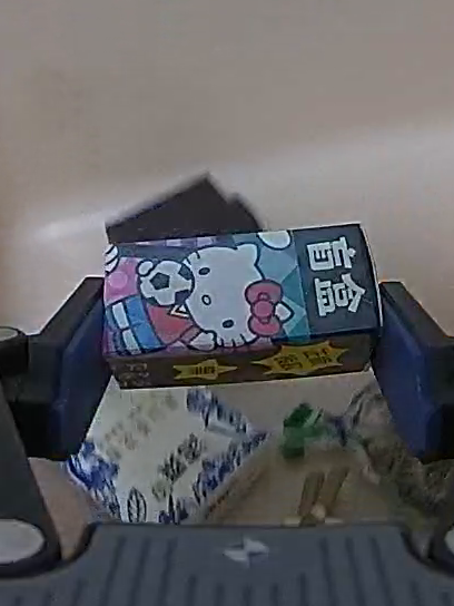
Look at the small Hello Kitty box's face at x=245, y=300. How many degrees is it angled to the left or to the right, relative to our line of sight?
to the left by 1 degree

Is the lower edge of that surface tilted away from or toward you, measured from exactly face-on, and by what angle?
toward me by 25 degrees

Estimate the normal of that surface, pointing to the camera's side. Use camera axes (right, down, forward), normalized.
[-0.03, -0.43, -0.90]

